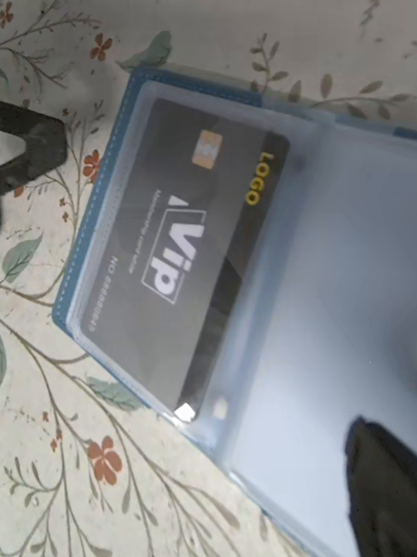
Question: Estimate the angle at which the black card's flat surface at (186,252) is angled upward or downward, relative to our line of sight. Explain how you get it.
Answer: Normal (right, down, forward): [-0.54, -0.02, -0.84]
Result: Upward by 4°.

